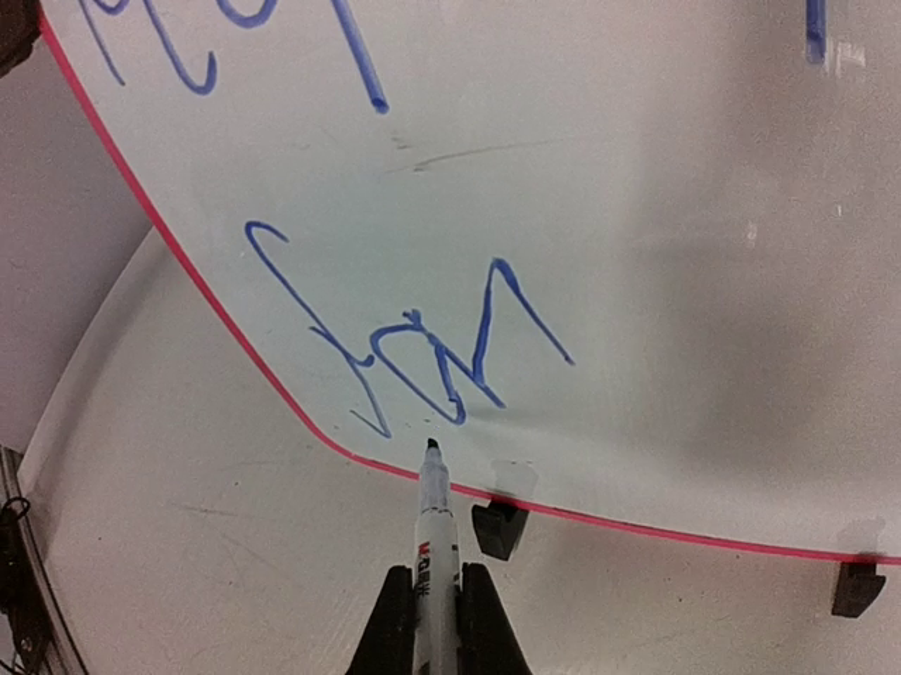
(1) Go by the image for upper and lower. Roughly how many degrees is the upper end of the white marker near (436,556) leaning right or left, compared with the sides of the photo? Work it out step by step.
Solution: Ends: upper (437,439); lower (436,674)
Result: 0 deg
